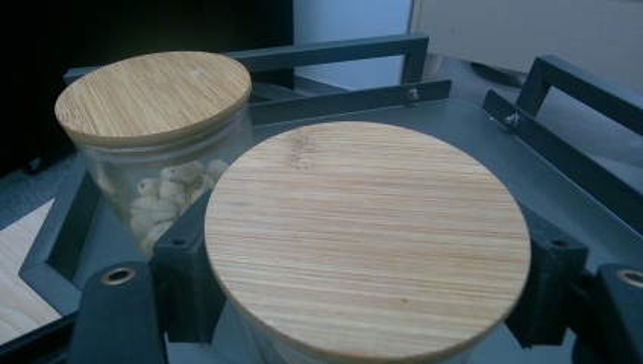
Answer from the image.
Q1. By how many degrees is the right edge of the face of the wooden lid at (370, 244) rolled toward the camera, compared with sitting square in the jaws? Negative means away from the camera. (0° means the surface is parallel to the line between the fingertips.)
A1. 1

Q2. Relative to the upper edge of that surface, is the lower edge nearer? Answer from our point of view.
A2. Yep.

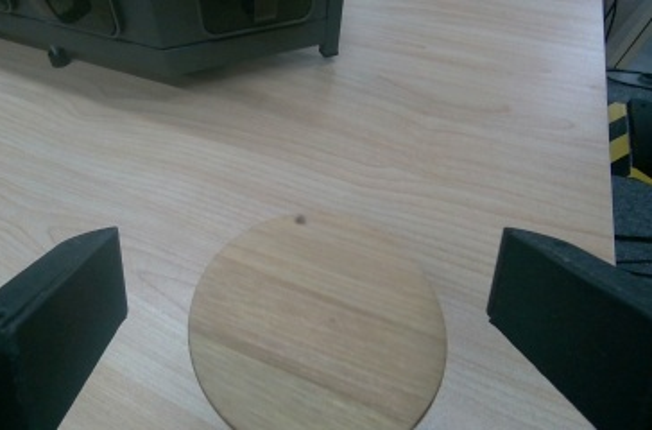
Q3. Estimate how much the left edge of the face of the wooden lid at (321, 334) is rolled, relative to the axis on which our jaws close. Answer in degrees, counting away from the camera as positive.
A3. 2

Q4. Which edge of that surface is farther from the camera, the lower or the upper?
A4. Upper.

